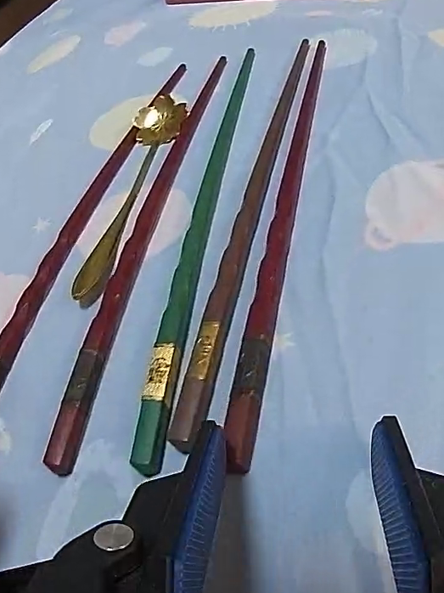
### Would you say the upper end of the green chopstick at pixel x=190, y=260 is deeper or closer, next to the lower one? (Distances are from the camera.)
deeper

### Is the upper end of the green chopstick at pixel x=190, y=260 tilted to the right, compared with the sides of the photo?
yes

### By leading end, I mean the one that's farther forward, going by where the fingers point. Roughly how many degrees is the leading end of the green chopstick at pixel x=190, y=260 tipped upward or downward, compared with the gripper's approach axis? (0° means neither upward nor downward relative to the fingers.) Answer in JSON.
{"direction": "up", "degrees": 37}

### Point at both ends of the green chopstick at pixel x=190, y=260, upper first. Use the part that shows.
x=251, y=49 and x=144, y=475

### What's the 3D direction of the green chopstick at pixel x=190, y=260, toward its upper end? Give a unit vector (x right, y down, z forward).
(0.14, -0.78, 0.61)

